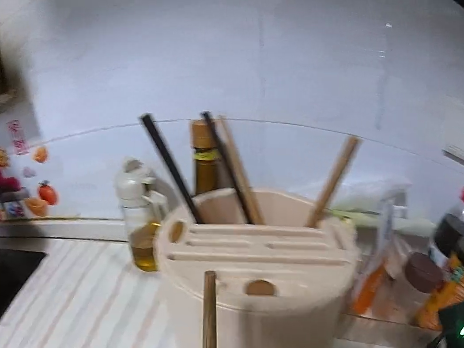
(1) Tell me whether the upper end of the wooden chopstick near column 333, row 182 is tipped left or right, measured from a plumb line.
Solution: right
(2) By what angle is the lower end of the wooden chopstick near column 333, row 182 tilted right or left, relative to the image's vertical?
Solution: left by 27°
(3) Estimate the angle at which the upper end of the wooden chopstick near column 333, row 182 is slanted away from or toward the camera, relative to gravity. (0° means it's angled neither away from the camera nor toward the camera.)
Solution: away by 2°
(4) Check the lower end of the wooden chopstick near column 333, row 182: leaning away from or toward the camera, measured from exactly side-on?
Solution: away
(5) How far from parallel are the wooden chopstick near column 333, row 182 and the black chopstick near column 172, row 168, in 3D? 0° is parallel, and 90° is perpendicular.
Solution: 30°
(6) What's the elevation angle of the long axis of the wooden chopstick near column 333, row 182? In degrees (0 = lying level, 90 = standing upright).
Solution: 76°
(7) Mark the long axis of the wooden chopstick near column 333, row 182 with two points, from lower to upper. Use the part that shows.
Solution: column 308, row 227 and column 355, row 136
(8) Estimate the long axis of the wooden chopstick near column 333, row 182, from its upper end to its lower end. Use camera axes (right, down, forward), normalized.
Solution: [-0.23, 0.86, 0.45]
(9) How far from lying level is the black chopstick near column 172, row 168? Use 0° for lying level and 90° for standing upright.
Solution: 73°
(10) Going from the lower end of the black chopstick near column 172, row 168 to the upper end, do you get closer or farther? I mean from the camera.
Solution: closer
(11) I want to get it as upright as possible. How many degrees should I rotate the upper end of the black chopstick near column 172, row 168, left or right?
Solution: turn it right by 17°
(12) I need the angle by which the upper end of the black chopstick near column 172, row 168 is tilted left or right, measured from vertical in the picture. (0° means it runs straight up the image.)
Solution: left by 27°
